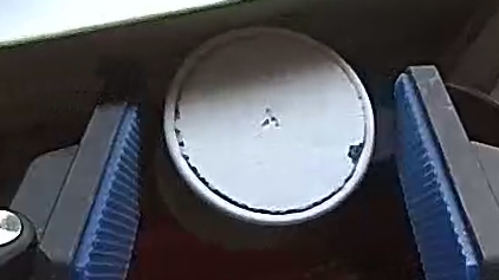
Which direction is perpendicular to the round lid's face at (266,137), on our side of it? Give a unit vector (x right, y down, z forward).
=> (0.15, -0.32, -0.94)
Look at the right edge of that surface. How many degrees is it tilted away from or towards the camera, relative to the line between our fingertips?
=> away by 9°
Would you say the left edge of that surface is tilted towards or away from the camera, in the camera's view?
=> towards
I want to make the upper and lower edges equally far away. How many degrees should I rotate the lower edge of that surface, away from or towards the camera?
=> turn it away from the camera by 19°
